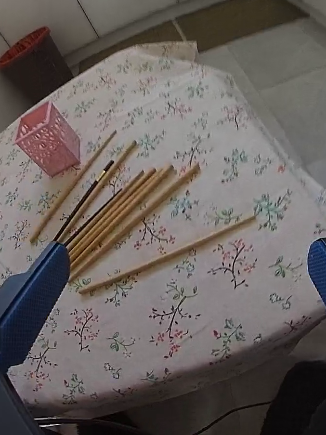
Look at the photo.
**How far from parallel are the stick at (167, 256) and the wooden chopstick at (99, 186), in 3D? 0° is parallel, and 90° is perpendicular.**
35°

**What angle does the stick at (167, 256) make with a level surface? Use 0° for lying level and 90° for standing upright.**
2°

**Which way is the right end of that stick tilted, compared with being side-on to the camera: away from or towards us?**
towards

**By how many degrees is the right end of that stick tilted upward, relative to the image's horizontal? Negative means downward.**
24

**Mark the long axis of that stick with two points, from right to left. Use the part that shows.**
(254, 215) and (78, 292)

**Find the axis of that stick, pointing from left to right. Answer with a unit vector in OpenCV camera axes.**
(0.89, -0.42, -0.16)

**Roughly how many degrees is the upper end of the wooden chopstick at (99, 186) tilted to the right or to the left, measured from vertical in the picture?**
38° right

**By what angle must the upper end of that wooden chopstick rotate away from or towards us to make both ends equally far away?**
turn it 7° towards us

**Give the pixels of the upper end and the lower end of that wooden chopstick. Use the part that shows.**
(136, 141) and (64, 232)

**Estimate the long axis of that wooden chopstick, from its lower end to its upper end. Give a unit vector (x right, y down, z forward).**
(0.57, -0.80, 0.17)

